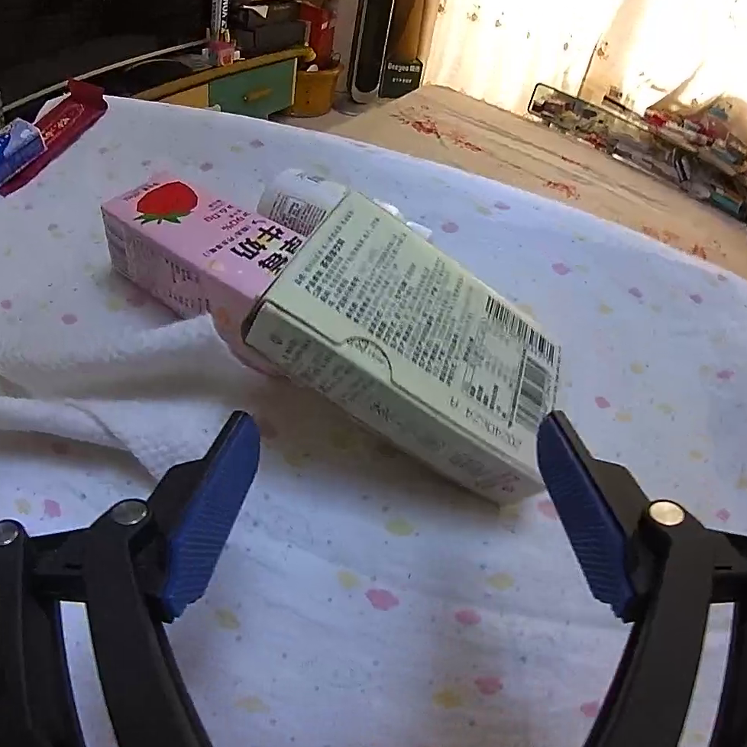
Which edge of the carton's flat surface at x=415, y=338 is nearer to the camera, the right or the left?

The left edge.

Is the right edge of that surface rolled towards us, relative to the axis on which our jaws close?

No.

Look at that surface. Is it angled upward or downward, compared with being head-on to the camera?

Upward.

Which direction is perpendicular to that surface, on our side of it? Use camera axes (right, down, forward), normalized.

[0.46, -0.42, -0.79]

